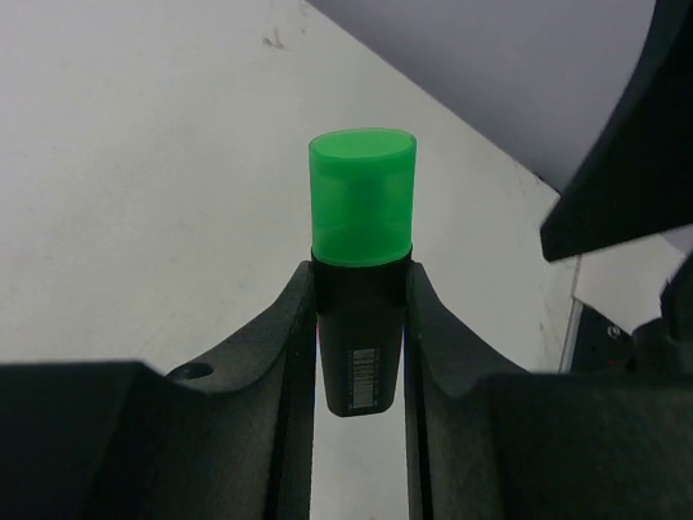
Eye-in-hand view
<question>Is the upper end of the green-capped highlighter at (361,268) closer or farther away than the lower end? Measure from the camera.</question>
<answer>closer</answer>
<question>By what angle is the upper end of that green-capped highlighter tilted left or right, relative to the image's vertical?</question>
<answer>left by 1°</answer>
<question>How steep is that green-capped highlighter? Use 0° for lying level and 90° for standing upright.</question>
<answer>57°</answer>
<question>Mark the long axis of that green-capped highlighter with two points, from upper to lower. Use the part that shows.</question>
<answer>(359,128) and (362,416)</answer>
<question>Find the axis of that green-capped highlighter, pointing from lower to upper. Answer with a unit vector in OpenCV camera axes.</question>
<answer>[-0.03, -0.77, -0.63]</answer>
